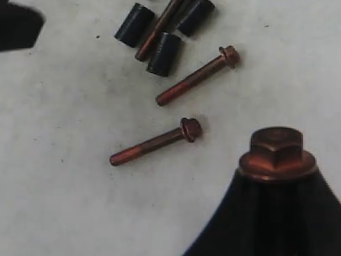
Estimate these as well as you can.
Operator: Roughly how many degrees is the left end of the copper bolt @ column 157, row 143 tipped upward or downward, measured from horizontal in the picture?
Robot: Down by 23°
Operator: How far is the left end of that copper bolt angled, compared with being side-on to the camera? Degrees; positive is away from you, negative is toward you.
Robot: 25
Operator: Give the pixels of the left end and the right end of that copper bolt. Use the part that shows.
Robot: column 110, row 163 and column 200, row 124
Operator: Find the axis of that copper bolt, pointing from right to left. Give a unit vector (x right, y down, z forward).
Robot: (-0.85, 0.36, 0.38)
